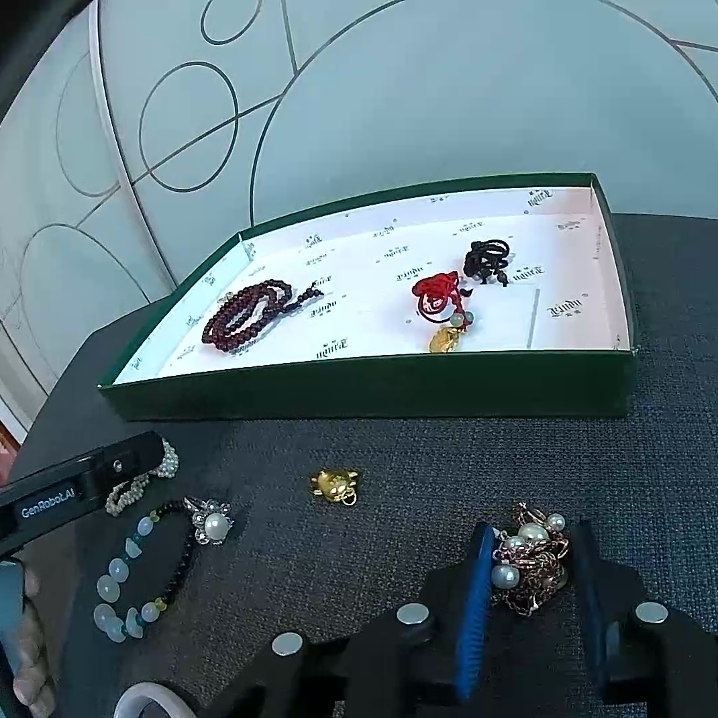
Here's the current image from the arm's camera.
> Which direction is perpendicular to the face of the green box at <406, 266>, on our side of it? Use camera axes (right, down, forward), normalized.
[-0.35, -0.74, -0.58]
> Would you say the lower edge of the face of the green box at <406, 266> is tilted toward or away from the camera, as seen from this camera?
toward the camera
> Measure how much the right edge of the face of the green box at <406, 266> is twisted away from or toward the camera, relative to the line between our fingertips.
toward the camera by 3°
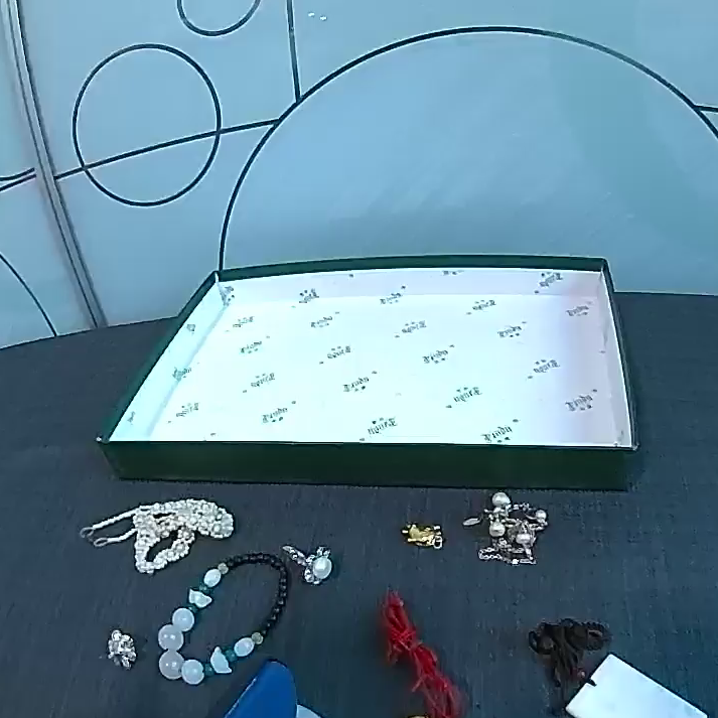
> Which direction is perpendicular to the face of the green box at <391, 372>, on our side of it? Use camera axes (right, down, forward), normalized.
[-0.17, -0.79, -0.59]
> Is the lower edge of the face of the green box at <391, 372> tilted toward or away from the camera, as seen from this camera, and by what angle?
toward the camera by 52°
